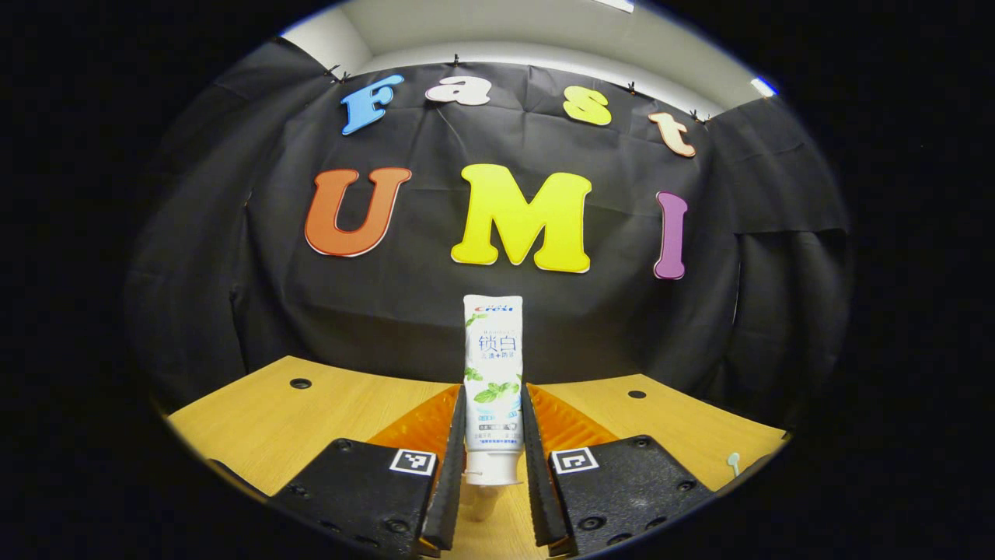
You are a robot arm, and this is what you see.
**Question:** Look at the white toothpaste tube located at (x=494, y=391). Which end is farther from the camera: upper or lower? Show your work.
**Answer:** Ends: lower (x=493, y=485); upper (x=494, y=295)
Axis, upper to lower (right, down, forward): x=0.00, y=0.77, z=-0.63
Result: upper

